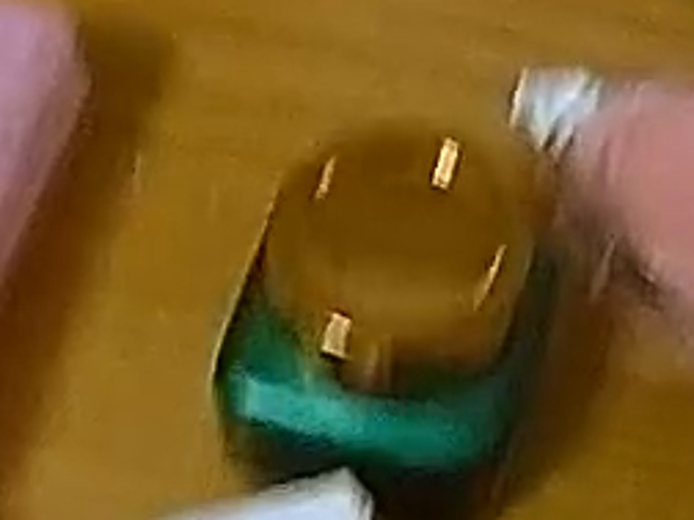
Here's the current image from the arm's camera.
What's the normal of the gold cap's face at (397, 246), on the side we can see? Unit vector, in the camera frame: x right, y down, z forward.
(-0.01, -0.52, -0.85)
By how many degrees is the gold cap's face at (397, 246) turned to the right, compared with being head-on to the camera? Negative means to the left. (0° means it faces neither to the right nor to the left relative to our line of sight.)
1
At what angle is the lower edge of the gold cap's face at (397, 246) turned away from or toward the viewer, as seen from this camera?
toward the viewer by 32 deg
